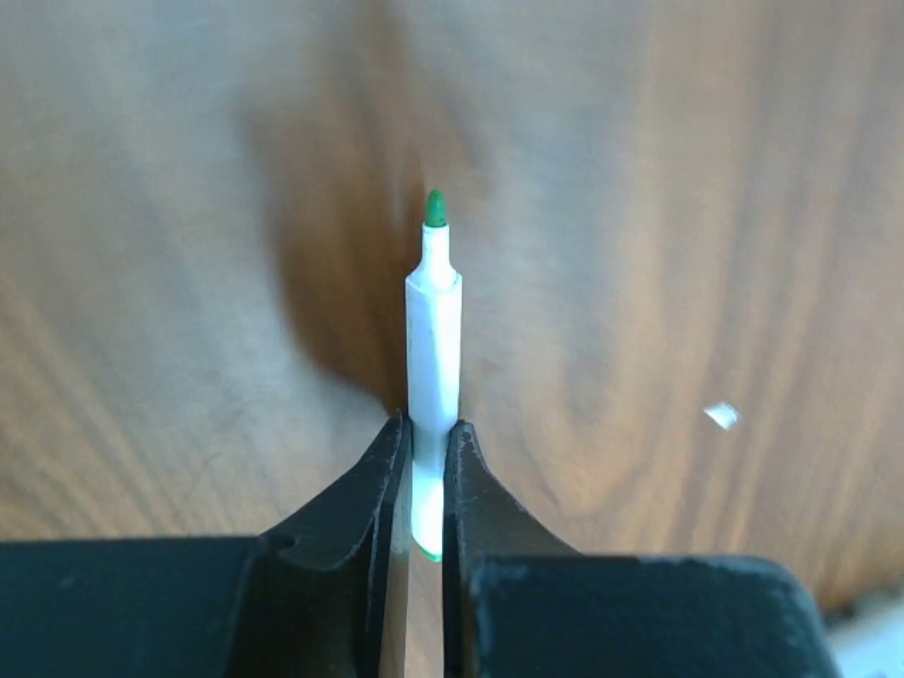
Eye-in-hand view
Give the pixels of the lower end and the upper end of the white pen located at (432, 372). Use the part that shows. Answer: (427, 560) and (437, 190)
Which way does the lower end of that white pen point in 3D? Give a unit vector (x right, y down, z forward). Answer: x=-0.04, y=0.87, z=0.49
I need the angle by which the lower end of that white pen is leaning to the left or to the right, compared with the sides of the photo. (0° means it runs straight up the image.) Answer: Left by 2 degrees
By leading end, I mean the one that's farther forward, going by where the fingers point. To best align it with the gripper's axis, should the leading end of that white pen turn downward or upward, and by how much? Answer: Turn it down by 72 degrees
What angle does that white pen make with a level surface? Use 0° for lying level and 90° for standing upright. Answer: 0 degrees
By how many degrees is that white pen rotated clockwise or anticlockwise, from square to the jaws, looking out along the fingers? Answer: Clockwise by 2 degrees
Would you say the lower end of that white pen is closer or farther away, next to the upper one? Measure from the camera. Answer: Farther away
